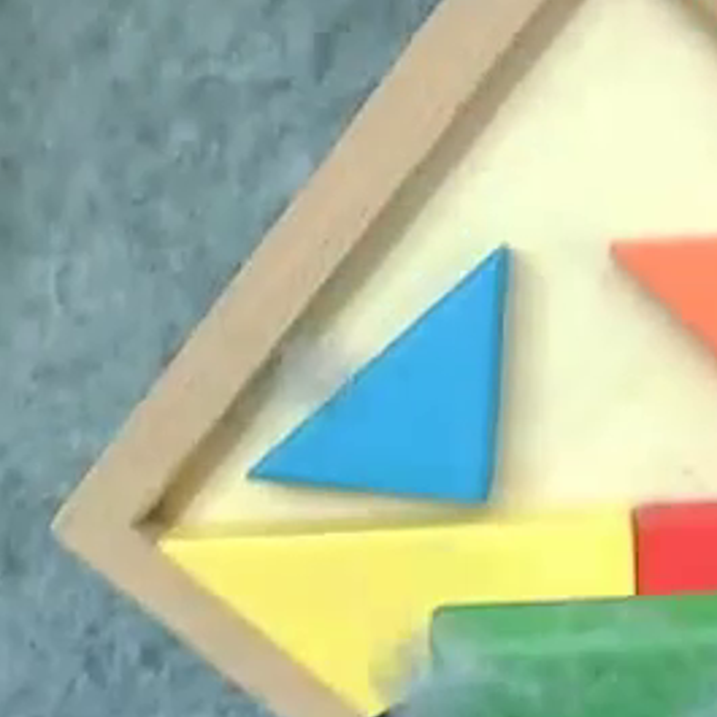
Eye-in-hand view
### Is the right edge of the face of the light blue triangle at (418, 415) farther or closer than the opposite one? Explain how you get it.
Normal (right, down, forward): (-0.22, 0.12, -0.97)
Result: Closer.

